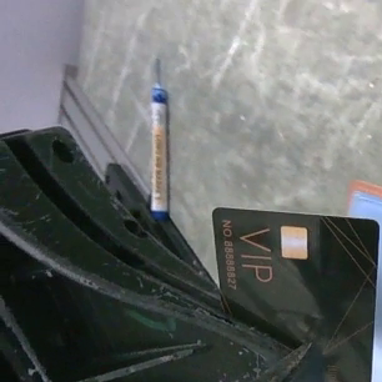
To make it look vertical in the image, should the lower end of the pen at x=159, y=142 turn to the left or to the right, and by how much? 0 degrees
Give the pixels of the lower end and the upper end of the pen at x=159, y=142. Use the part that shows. x=160, y=220 and x=158, y=59
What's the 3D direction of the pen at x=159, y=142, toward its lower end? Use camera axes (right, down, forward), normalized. [-0.03, 1.00, -0.07]
